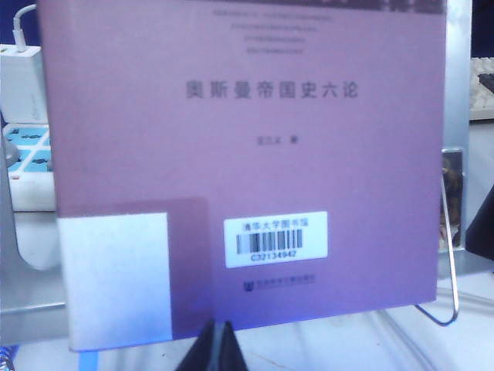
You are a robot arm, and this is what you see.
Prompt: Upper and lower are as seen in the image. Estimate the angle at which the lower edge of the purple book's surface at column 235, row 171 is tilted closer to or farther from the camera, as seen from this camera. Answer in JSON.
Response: {"direction": "farther", "degrees": 5}

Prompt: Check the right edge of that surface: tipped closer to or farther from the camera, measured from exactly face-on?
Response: farther

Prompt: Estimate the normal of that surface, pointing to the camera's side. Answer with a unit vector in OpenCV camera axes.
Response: x=0.23, y=0.12, z=-0.97

